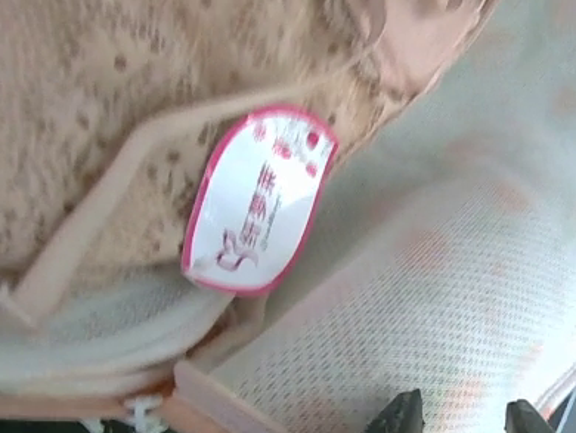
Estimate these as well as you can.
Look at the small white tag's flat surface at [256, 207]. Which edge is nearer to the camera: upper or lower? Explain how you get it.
Normal (right, down, forward): (0.72, 0.14, -0.68)
Result: The upper edge.

